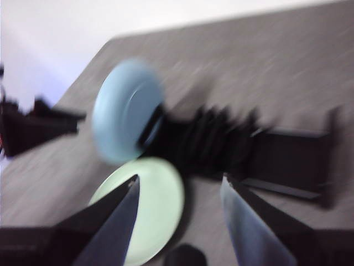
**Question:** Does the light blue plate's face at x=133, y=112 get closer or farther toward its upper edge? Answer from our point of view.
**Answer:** closer

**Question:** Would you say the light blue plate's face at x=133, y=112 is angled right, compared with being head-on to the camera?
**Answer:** yes

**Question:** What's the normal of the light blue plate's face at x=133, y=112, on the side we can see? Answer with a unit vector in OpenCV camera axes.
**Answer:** (0.88, 0.29, -0.38)

